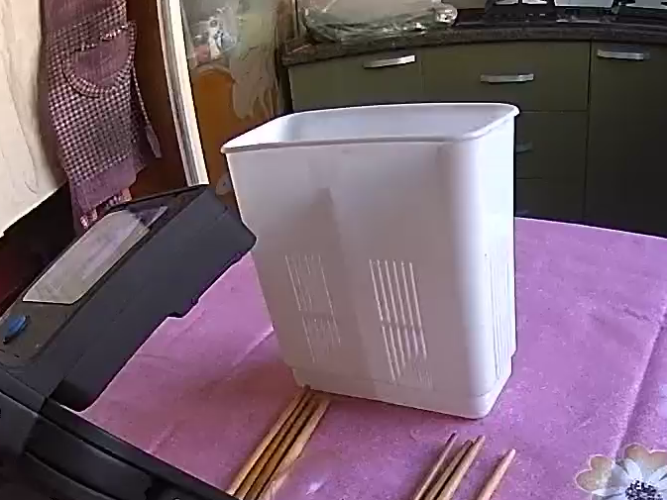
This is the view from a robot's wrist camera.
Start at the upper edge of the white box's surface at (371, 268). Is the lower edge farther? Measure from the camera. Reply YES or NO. YES
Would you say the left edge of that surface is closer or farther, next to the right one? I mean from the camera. Farther.
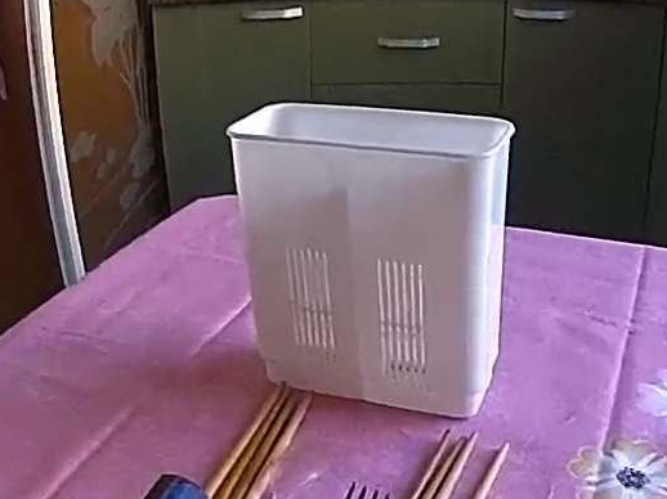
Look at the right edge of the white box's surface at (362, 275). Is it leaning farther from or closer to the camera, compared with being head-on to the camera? Closer.
